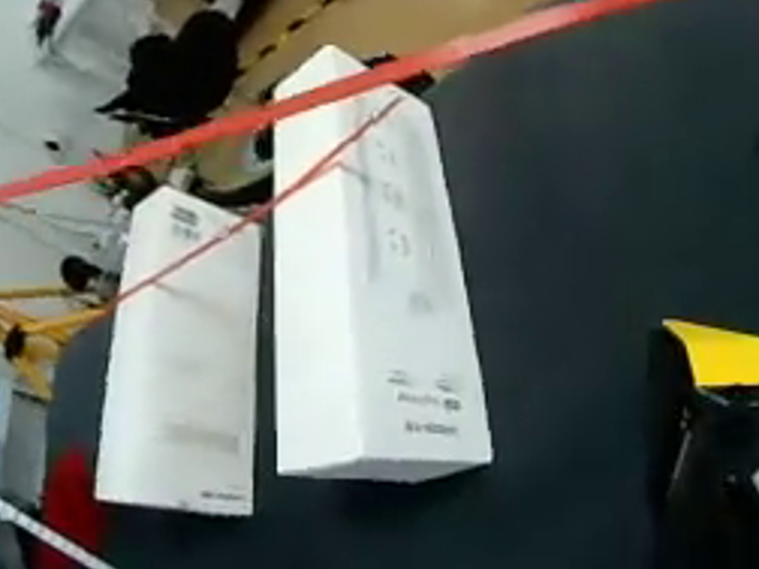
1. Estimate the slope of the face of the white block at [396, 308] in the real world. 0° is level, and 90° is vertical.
89°.
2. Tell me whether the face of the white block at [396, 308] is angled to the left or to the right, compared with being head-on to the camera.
Right.
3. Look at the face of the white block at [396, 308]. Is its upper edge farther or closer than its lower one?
Farther.
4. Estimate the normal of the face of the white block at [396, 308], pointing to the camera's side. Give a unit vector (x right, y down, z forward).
(0.72, -0.36, -0.60)
